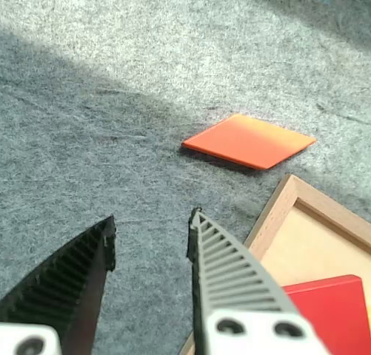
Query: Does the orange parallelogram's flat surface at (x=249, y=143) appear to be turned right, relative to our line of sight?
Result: yes
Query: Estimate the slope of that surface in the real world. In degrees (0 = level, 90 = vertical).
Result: 1 degree
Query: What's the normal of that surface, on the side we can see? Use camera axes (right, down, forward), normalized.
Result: [0.23, -0.06, -0.97]
